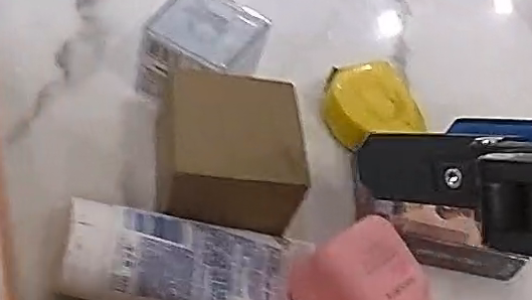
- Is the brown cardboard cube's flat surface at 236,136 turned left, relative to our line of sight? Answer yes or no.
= no
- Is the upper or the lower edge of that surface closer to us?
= lower
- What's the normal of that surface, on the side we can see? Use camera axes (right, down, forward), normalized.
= x=0.29, y=-0.59, z=-0.75
